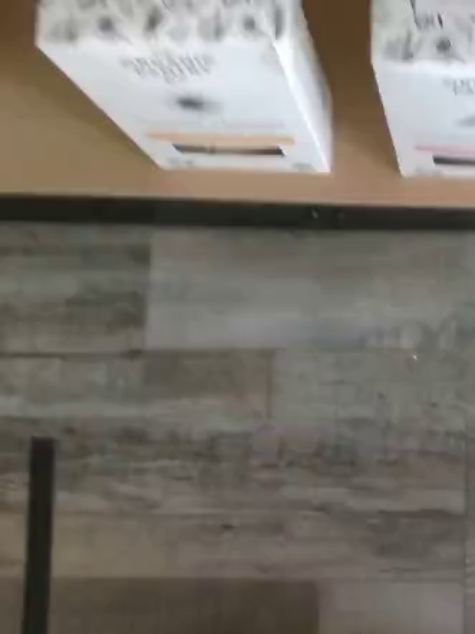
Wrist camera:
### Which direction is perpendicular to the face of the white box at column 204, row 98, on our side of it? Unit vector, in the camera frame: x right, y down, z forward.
[-0.04, 0.98, -0.19]

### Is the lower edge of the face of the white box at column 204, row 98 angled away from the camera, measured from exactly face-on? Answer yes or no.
yes

